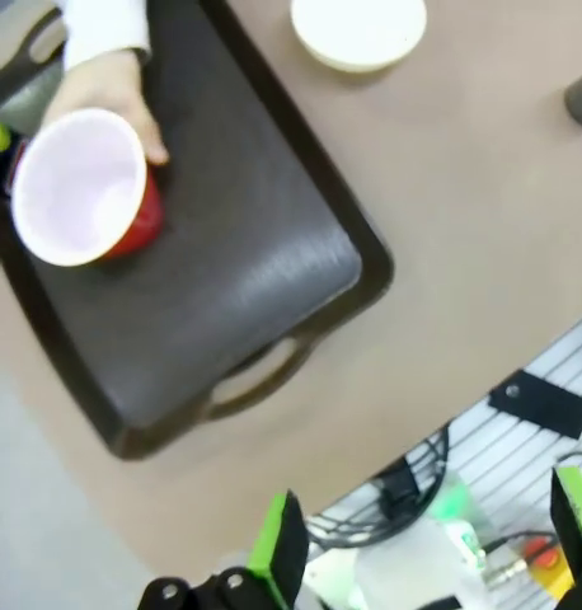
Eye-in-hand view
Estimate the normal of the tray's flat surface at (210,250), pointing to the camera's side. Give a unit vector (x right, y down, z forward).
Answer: (0.01, 0.02, -1.00)
